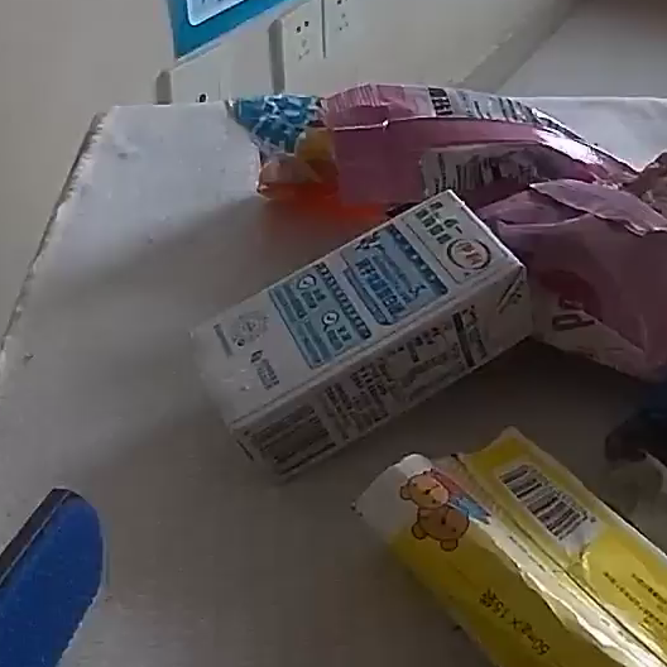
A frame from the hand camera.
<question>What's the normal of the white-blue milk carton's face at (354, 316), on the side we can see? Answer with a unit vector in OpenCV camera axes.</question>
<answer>(-0.30, -0.59, -0.75)</answer>
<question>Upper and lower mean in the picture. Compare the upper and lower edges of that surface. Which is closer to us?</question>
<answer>lower</answer>
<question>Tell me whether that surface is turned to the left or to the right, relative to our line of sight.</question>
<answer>left</answer>
